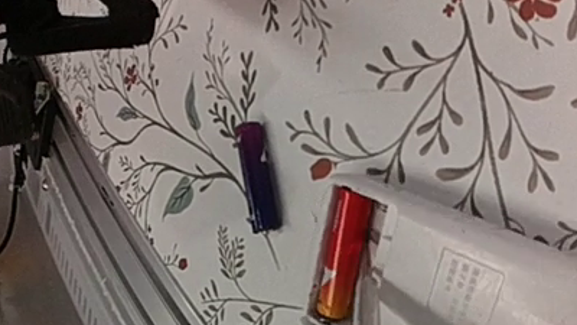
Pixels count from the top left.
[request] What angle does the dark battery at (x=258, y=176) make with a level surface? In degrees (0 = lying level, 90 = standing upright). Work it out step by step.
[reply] Ends: lower (x=269, y=230); upper (x=248, y=122)
Axis, upper to lower (right, down, forward): [0.20, 0.96, -0.18]
Up: [-0.72, -0.03, -0.69]
Result: 3 deg
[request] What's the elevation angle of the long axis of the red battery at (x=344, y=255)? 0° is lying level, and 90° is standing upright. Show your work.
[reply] Ends: lower (x=329, y=319); upper (x=358, y=191)
Axis, upper to lower (right, down, forward): [-0.19, 0.98, 0.10]
Up: [-0.72, -0.03, -0.69]
Result: 2 deg
